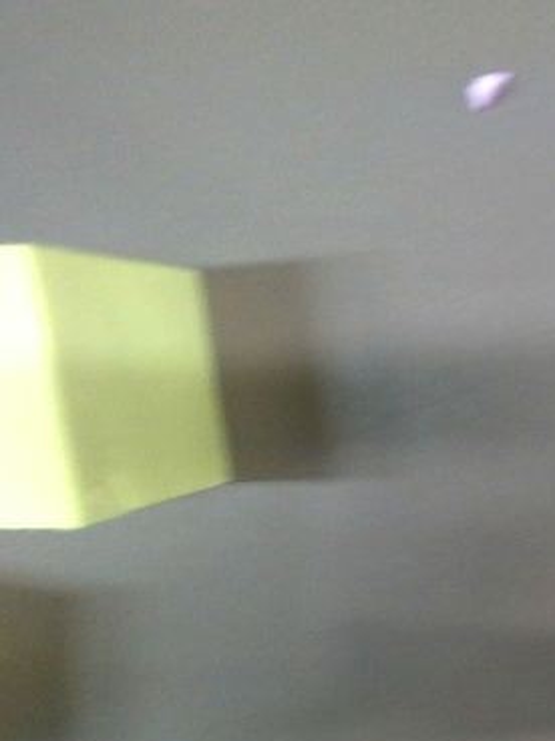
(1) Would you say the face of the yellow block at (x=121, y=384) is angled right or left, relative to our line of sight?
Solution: Right
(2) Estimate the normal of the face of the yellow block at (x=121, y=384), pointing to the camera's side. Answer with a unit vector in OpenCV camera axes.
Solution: [0.87, -0.09, -0.49]
